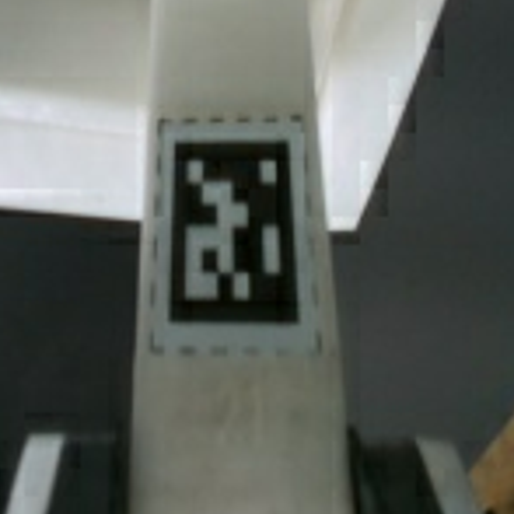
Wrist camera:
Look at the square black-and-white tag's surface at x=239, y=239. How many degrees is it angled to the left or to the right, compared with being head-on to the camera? 6 degrees to the right
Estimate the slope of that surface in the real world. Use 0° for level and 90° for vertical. 81 degrees
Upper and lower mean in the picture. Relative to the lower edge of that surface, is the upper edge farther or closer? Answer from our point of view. Farther
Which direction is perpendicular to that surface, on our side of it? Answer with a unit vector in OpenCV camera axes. [0.12, -0.40, -0.91]
